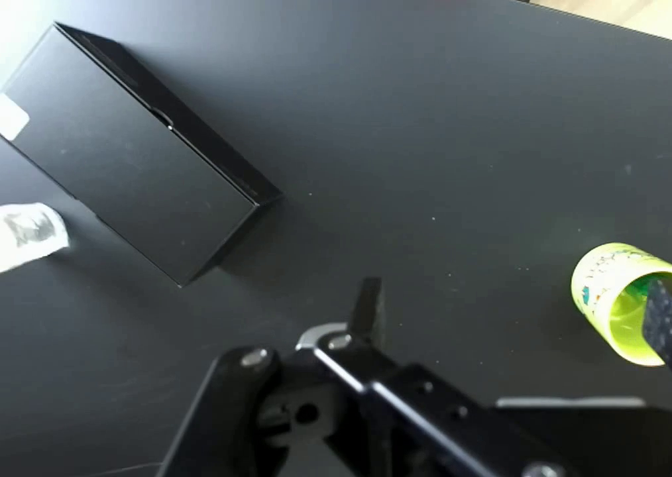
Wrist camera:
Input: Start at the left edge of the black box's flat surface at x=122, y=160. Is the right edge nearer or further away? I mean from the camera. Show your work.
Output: Normal (right, down, forward): [-0.16, 0.21, -0.96]
Result: Nearer.
